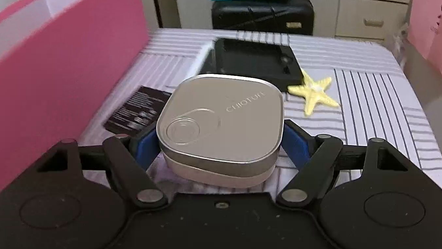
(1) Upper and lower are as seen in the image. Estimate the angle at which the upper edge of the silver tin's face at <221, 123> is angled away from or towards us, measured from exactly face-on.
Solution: 38 degrees away from us.
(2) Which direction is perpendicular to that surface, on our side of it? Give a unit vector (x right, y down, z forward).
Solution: [-0.07, -0.61, -0.79]
